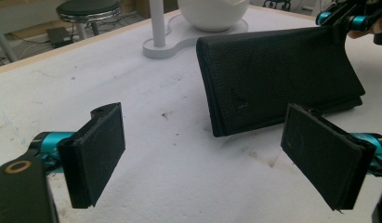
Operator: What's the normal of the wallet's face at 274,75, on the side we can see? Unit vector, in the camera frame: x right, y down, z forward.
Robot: [0.28, -0.14, -0.95]
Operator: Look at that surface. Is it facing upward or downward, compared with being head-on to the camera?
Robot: up
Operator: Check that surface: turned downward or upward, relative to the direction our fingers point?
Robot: up
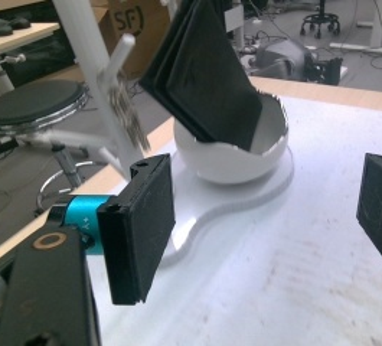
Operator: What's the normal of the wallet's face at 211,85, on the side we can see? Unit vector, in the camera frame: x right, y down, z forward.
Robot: [0.82, 0.13, -0.56]
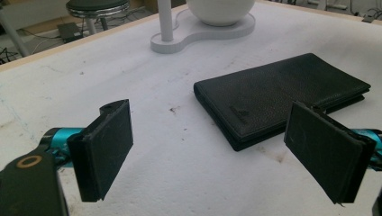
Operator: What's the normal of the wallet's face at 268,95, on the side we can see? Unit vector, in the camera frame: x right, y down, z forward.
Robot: [0.01, -0.73, -0.68]
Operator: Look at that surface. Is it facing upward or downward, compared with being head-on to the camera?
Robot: up
